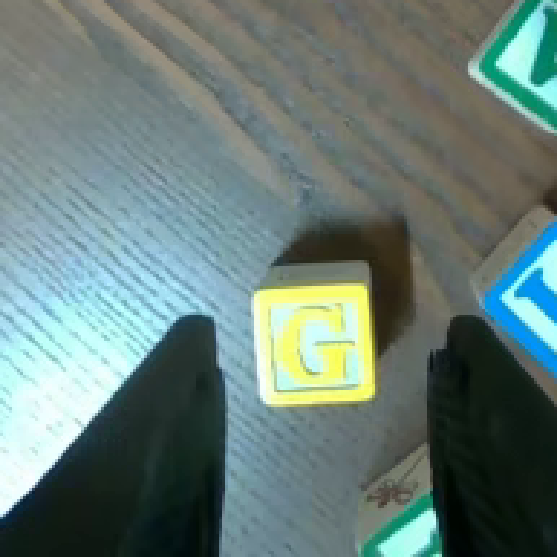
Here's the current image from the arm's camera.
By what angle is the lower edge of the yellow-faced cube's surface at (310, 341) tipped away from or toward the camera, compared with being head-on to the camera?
16 degrees away from the camera
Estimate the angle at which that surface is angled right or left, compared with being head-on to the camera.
5 degrees left
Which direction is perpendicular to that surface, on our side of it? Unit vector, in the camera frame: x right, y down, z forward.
[-0.12, 0.21, -0.97]
